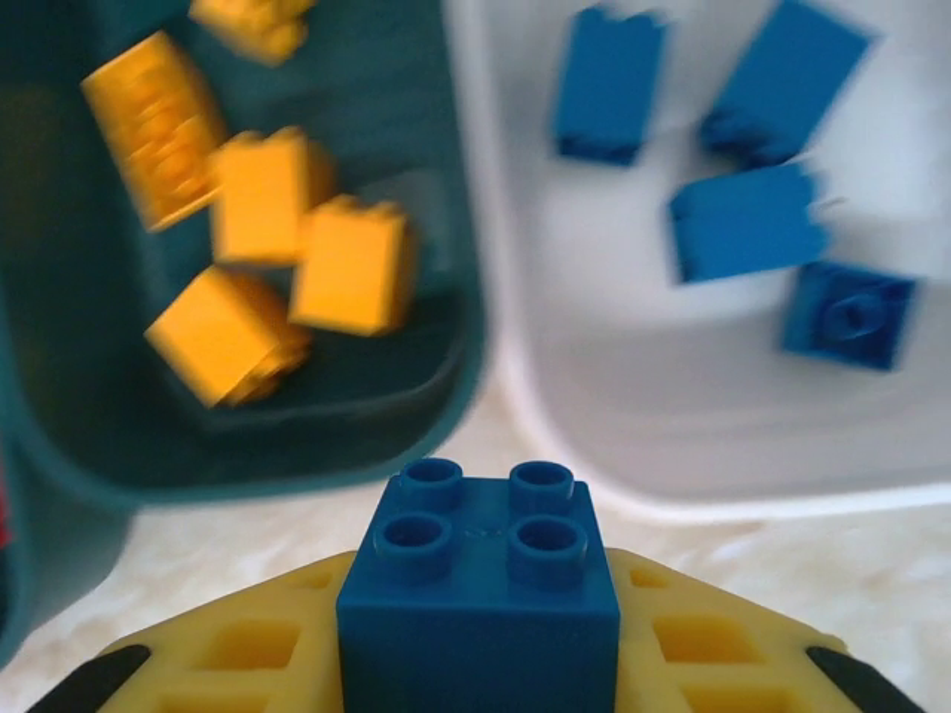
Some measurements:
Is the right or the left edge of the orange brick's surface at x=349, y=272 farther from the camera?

left

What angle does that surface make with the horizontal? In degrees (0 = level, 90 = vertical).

1 degree

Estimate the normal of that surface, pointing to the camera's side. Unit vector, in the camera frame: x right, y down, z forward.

x=-0.14, y=0.06, z=-0.99

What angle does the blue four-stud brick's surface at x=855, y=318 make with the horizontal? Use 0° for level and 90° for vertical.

1 degree

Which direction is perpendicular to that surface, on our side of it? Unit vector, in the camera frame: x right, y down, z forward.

x=-0.16, y=0.07, z=-0.98

